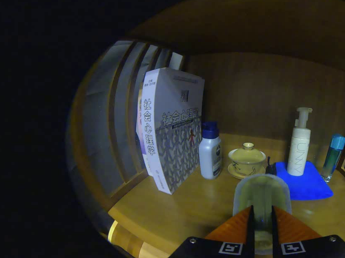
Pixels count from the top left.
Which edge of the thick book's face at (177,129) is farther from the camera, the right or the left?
the right edge

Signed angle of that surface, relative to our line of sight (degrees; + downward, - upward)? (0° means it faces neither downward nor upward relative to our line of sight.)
6

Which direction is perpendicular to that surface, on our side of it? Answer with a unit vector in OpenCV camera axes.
x=0.78, y=0.06, z=-0.62

